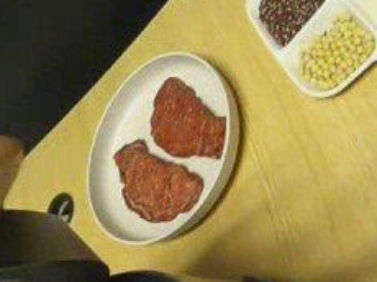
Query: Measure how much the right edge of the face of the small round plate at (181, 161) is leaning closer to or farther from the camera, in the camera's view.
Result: closer by 46°
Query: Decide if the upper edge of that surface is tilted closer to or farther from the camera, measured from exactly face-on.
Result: farther
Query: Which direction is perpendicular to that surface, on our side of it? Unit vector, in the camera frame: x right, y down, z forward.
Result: (-0.69, -0.24, -0.68)
